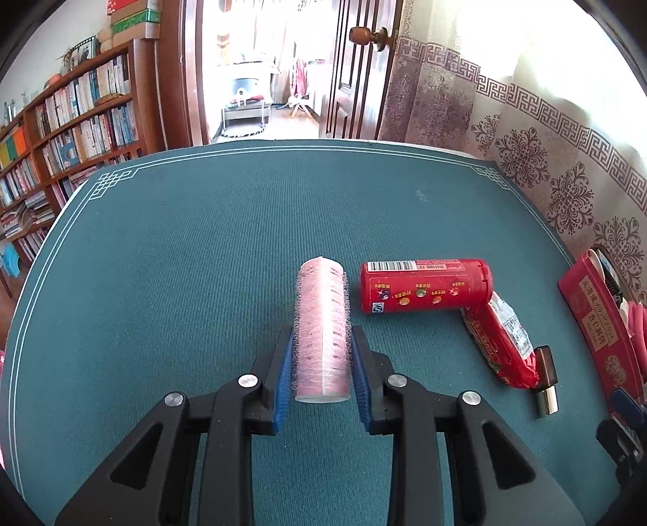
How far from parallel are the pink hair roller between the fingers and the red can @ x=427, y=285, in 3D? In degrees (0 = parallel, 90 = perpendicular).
89°.
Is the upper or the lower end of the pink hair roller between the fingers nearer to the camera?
The lower end.
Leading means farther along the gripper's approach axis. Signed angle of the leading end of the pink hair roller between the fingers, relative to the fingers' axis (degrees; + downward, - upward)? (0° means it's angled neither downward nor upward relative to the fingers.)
-41
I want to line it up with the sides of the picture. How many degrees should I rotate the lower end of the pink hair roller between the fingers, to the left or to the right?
Turn it to the right by 4°.
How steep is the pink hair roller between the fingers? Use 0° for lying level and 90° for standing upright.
5°.
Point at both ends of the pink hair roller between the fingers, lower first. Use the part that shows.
x=316, y=402 and x=326, y=257
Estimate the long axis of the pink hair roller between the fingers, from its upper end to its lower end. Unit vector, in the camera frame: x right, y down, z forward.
x=-0.06, y=0.81, z=-0.59
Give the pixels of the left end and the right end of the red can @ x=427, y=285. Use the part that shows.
x=360, y=288 and x=492, y=281
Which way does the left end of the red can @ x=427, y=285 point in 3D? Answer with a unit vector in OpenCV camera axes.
x=-0.99, y=0.04, z=0.12
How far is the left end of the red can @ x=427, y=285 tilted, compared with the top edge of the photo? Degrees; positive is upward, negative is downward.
-3
